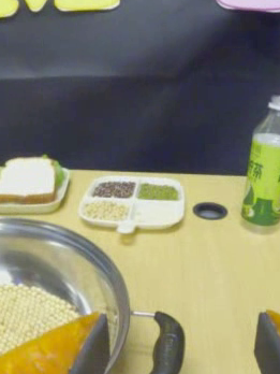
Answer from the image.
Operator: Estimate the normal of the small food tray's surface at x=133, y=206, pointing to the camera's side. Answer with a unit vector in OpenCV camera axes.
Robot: (-0.02, -0.89, -0.46)
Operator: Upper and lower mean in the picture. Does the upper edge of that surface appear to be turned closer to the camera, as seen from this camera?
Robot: No.
